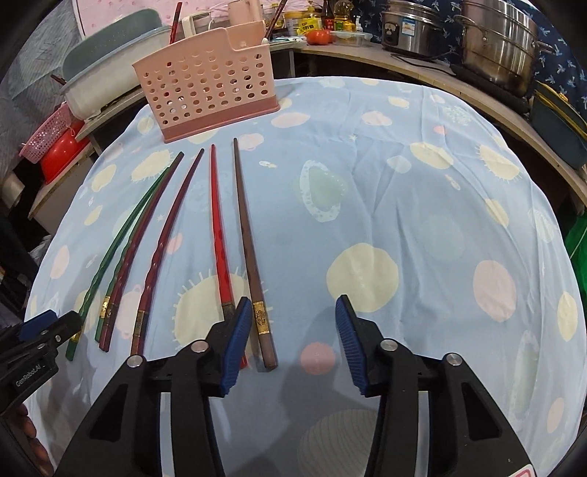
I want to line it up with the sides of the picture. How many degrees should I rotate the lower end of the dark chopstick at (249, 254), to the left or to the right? Turn it left by 9 degrees.
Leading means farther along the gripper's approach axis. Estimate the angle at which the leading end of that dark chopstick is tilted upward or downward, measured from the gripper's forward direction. Up by 40 degrees.
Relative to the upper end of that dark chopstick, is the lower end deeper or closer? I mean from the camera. Closer.
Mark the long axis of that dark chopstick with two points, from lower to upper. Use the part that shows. (272, 369) and (235, 138)
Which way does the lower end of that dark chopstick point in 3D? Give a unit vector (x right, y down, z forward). x=0.24, y=0.77, z=-0.59
